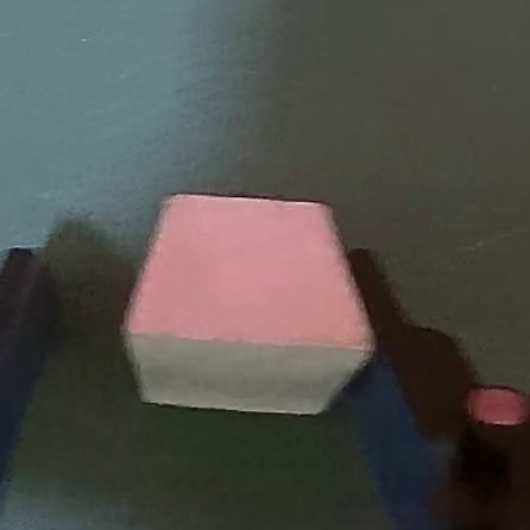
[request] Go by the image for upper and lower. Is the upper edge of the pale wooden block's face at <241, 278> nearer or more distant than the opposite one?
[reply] more distant
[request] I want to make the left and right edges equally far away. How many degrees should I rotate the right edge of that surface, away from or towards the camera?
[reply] turn it 4° towards the camera
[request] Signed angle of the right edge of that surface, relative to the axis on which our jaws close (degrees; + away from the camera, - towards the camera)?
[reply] 0
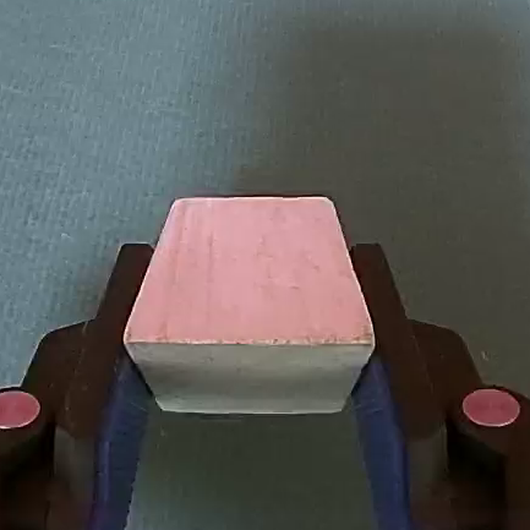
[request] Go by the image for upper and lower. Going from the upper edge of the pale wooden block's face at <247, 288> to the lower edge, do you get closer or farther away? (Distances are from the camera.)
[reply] closer
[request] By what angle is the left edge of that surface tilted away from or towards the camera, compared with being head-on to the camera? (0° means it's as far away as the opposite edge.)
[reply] 1° away
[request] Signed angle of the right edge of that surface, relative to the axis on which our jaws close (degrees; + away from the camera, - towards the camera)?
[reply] -1
